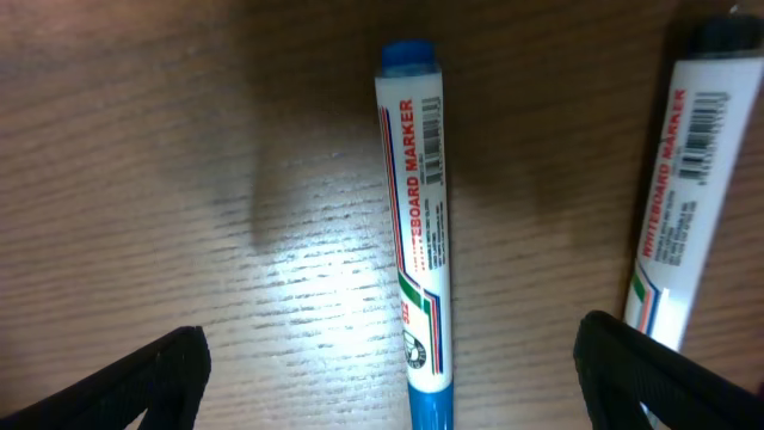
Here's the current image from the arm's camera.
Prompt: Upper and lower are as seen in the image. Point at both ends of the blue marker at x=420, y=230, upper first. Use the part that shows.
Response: x=410, y=40 and x=431, y=429

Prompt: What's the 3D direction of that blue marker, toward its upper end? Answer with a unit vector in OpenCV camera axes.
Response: [-0.09, -0.92, -0.37]

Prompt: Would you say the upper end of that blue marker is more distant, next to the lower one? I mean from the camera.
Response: no

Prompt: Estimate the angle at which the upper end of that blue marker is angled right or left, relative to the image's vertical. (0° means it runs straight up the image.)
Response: left by 3 deg

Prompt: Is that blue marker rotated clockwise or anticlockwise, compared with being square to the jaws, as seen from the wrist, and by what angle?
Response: anticlockwise by 5 deg

